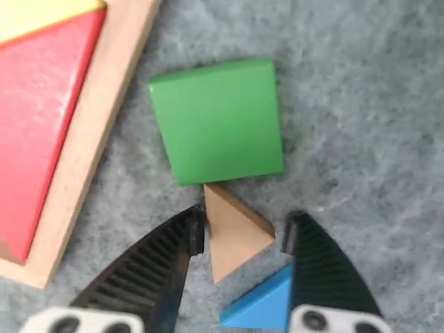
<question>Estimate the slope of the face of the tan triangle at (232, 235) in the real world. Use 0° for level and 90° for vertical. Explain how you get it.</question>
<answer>Normal (right, down, forward): [-0.10, 0.46, -0.88]
Up: [-0.07, 0.45, -0.89]
Result: 2 deg.</answer>
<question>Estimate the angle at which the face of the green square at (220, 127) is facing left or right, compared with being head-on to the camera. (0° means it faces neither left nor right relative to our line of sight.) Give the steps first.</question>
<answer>Normal (right, down, forward): [-0.07, 0.41, -0.91]
Result: Left by 5 deg.</answer>
